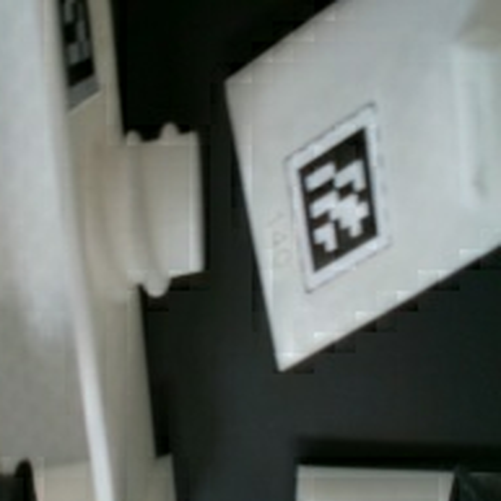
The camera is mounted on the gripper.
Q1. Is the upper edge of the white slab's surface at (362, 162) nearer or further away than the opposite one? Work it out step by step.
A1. Normal (right, down, forward): x=0.06, y=0.32, z=-0.95
Result: nearer

